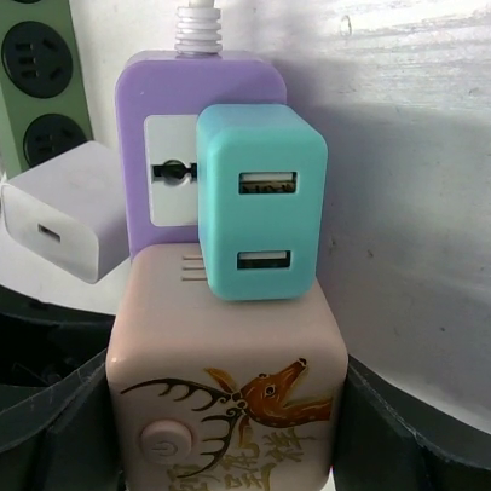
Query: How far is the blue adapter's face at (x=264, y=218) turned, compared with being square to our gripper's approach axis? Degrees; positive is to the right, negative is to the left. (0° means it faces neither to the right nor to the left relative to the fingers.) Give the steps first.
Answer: Normal (right, down, forward): (0.11, 0.31, -0.94)
Fingers: (-0.02, -0.69, 0.72)
Result: 5
